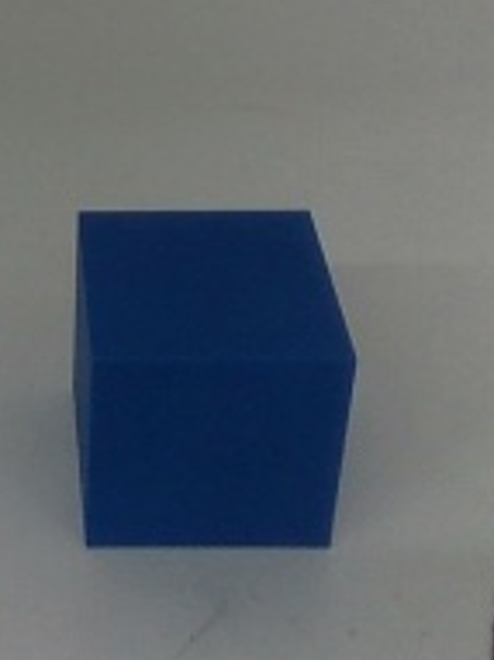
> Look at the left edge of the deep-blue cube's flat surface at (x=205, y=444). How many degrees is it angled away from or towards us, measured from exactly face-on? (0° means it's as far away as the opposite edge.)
8° towards us
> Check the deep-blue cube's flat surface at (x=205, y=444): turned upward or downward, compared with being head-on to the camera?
downward
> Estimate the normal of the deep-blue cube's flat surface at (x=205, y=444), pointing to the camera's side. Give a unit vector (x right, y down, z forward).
x=0.12, y=0.64, z=-0.76
